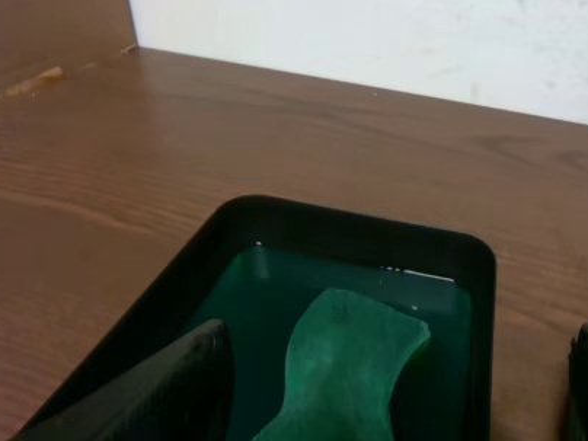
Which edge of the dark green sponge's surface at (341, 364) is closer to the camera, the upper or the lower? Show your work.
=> Normal (right, down, forward): x=-0.12, y=-0.72, z=-0.69
Result: lower
